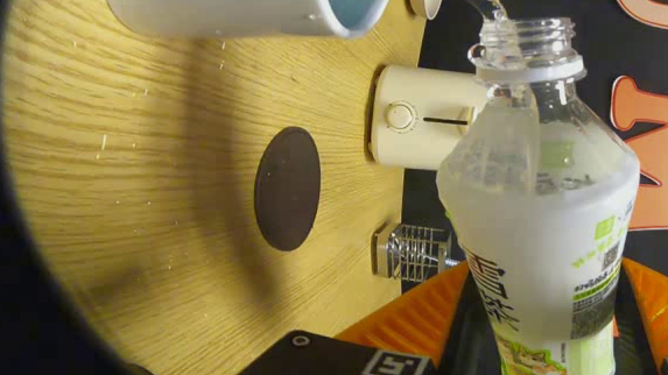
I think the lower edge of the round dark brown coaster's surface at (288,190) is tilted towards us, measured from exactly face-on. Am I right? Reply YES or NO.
NO
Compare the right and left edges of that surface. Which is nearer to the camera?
The left edge
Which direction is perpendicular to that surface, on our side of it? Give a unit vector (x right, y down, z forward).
x=0.91, y=0.12, z=-0.39
